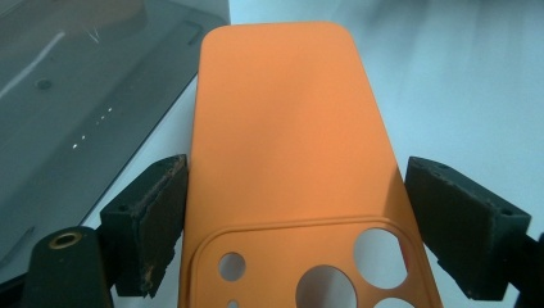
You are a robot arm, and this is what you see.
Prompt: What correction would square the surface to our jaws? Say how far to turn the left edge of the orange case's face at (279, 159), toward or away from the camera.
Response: turn it away from the camera by 1°

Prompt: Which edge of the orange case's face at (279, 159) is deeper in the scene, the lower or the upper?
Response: upper

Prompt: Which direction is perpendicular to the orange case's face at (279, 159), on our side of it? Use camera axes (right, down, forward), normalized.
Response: x=0.02, y=-0.53, z=-0.85

